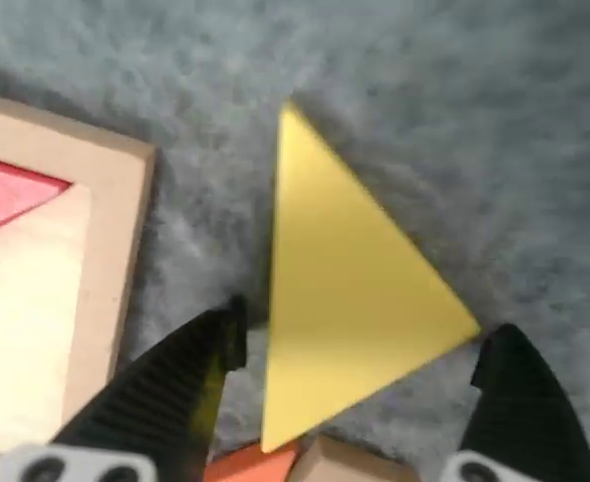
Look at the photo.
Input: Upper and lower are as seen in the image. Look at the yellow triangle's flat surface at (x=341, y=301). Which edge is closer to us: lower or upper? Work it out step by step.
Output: Normal (right, down, forward): (0.00, 0.41, -0.91)
Result: Upper
